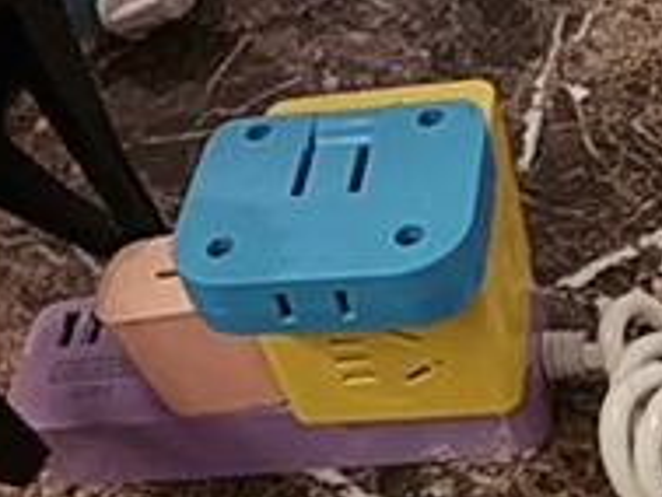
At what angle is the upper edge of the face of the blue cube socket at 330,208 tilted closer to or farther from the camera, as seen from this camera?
46 degrees farther from the camera
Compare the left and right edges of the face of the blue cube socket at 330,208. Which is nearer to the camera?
the right edge
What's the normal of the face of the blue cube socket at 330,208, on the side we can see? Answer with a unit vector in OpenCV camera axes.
x=-0.26, y=-0.67, z=-0.69
